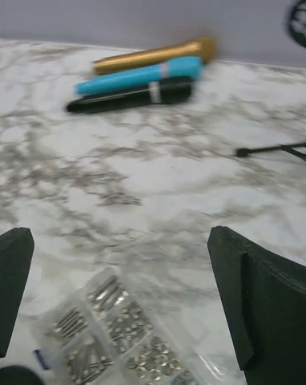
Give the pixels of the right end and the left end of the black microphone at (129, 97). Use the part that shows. (193, 86) and (66, 109)
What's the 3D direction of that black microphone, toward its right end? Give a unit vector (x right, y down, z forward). [0.99, -0.12, -0.10]
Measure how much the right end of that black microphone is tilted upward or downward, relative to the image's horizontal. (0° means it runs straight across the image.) Upward by 10°.
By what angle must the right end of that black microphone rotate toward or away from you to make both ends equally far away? Turn it away from me by 8°.
